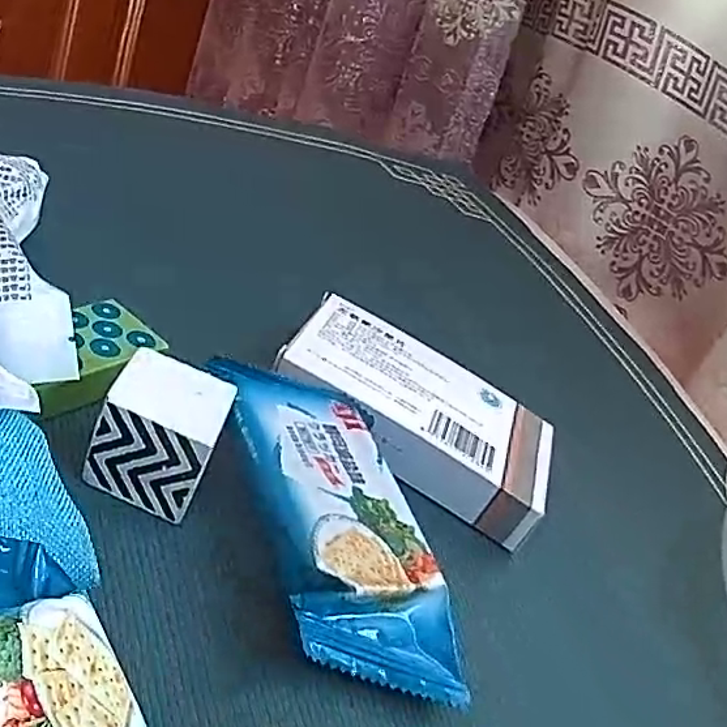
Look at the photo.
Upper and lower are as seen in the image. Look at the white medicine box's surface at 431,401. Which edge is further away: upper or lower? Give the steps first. Normal (right, down, forward): x=0.42, y=-0.77, z=-0.48
Result: the upper edge
